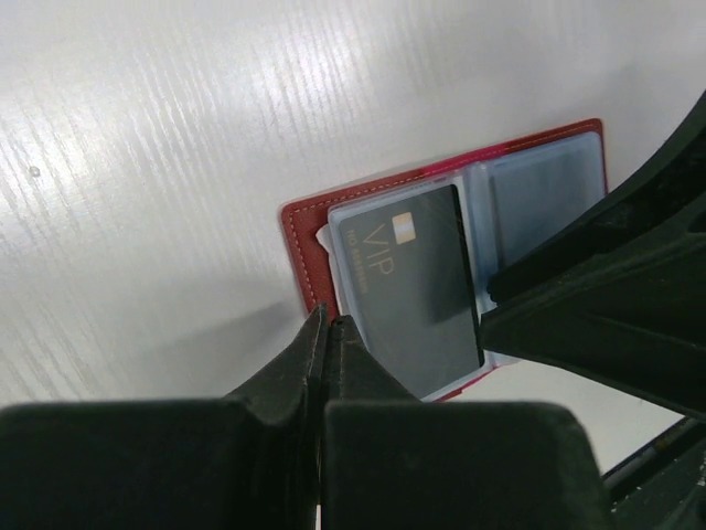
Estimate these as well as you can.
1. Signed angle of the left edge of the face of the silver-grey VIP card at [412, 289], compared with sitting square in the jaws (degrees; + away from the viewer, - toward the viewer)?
-22
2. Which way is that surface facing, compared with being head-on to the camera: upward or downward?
Downward
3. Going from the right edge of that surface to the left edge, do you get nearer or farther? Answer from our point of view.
Nearer
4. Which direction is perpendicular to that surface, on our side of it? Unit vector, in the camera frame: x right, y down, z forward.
x=0.37, y=0.18, z=-0.91
